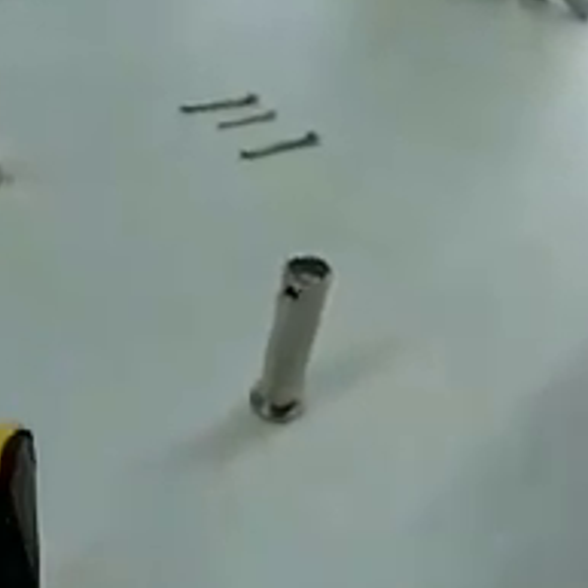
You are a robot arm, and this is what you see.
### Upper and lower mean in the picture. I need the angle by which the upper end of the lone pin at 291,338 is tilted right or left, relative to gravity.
1° left

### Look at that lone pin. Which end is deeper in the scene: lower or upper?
Lower

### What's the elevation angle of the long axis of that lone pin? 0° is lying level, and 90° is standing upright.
89°

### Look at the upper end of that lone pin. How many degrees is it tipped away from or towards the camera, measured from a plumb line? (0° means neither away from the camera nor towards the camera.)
1° towards

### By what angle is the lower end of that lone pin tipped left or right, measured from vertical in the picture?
14° left

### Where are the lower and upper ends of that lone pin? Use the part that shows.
271,421 and 312,255

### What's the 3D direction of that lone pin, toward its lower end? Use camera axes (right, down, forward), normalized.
[-0.17, 0.70, 0.69]

